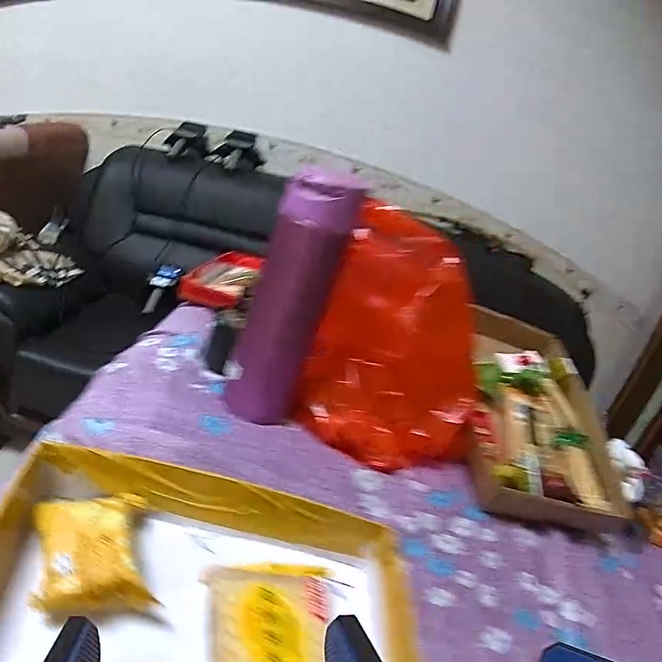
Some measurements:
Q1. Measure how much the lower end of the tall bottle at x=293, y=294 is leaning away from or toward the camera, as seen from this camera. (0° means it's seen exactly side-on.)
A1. away from the camera by 11 degrees

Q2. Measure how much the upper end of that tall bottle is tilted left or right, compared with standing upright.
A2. left by 1 degree

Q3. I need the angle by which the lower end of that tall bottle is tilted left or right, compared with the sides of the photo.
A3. left by 18 degrees

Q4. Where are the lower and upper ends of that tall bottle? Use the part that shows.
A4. x=251, y=423 and x=333, y=168

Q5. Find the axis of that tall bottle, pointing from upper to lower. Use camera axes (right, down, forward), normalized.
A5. [-0.34, 0.91, 0.23]

